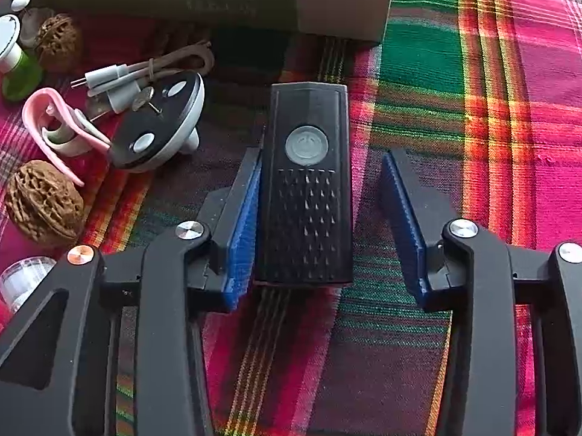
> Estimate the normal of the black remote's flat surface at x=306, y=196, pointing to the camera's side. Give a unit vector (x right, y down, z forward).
x=-0.07, y=-0.12, z=-0.99
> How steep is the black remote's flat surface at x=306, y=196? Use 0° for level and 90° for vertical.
7°
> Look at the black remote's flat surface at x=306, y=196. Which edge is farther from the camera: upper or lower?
the upper edge
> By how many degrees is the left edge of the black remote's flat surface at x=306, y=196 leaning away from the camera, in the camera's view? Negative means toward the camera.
2
